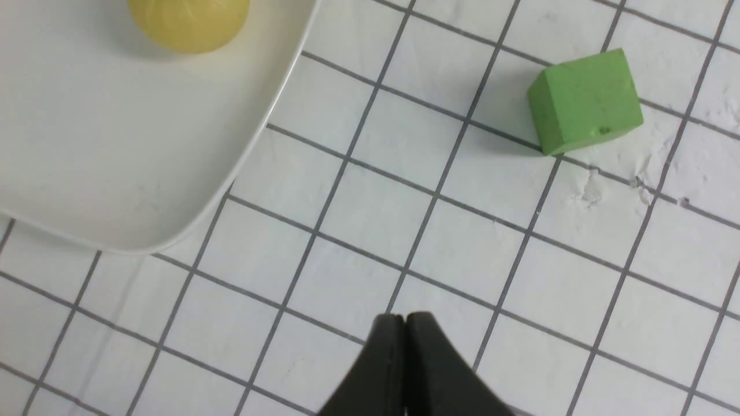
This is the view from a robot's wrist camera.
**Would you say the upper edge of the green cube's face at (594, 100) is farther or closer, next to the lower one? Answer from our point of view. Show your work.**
Normal (right, down, forward): [-0.09, -0.08, -0.99]
Result: farther

